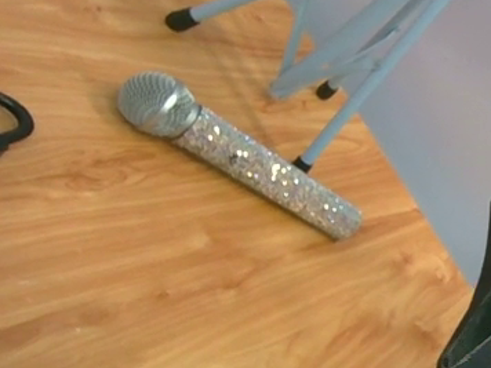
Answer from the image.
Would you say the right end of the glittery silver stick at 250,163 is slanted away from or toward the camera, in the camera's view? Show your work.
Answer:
Ends: right 355,230; left 124,83
Axis, left to right (right, down, forward): (0.76, 0.52, 0.38)
Result: away
